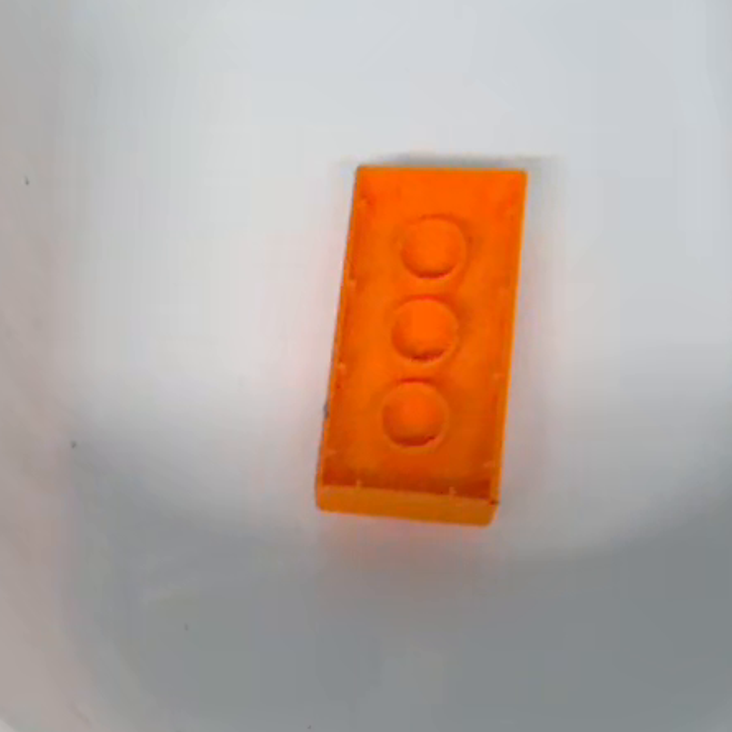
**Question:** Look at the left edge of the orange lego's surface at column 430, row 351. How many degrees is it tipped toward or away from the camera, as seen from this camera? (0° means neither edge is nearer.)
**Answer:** 4° toward

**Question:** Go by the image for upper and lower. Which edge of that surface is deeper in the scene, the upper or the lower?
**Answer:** Upper

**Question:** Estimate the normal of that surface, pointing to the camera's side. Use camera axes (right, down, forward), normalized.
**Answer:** [0.01, -0.45, -0.89]

